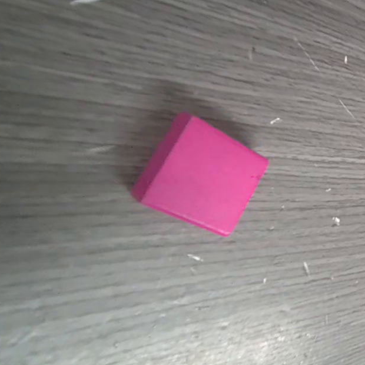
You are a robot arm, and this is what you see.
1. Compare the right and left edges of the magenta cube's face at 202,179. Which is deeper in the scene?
right
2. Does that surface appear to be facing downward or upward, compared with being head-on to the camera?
down
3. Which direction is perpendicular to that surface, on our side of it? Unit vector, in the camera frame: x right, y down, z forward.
[0.24, 0.18, -0.95]
